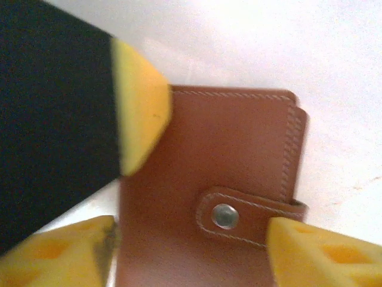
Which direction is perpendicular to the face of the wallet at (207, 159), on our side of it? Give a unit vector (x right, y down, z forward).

x=-0.11, y=0.07, z=-0.99

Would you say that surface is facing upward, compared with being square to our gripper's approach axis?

Yes.

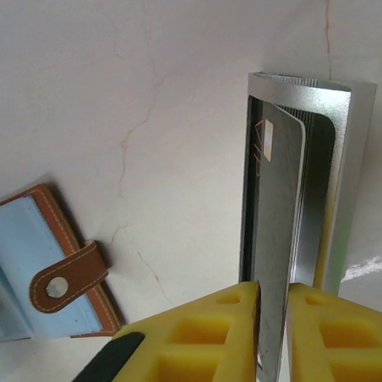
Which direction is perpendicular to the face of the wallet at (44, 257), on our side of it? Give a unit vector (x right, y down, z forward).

x=-0.54, y=0.30, z=-0.79

